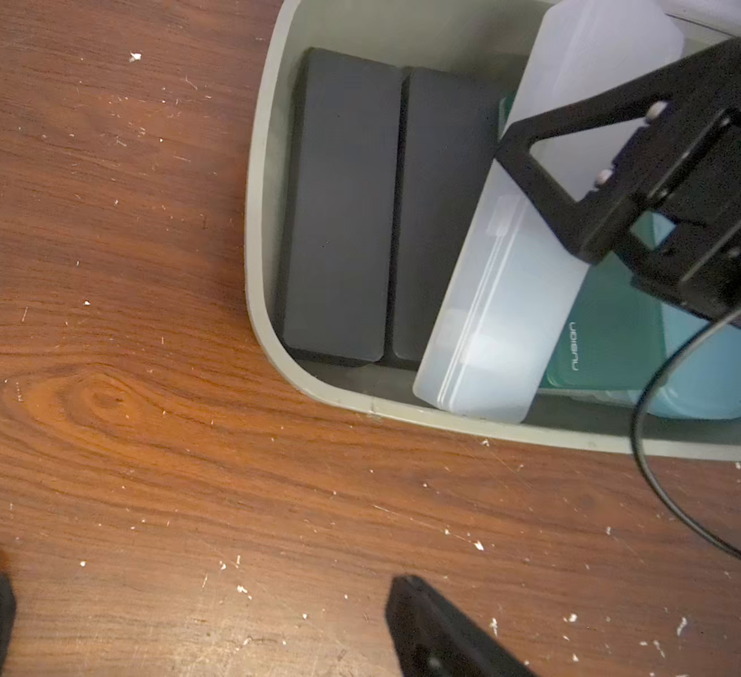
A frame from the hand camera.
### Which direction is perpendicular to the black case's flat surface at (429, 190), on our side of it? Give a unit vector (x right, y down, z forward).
[0.48, -0.14, -0.87]

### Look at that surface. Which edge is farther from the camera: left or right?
The right edge

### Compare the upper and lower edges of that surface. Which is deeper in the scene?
The upper edge

